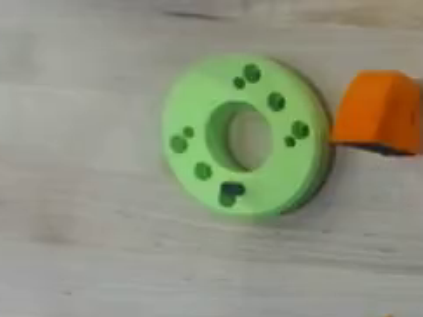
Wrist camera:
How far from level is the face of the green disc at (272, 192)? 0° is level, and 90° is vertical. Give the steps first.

Normal (right, down, forward): x=-0.49, y=-0.03, z=-0.87
Up: x=-0.50, y=-0.03, z=-0.87
Result: 1 degree

